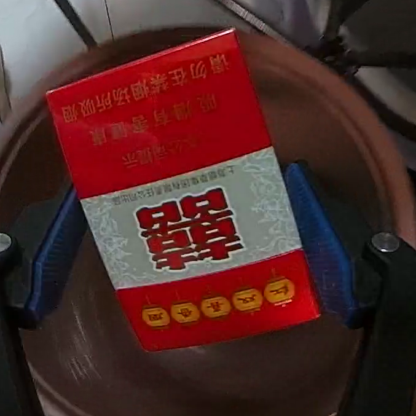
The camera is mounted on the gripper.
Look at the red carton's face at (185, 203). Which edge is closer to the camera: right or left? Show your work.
Normal (right, down, forward): (-0.08, 0.30, -0.95)
Result: the right edge

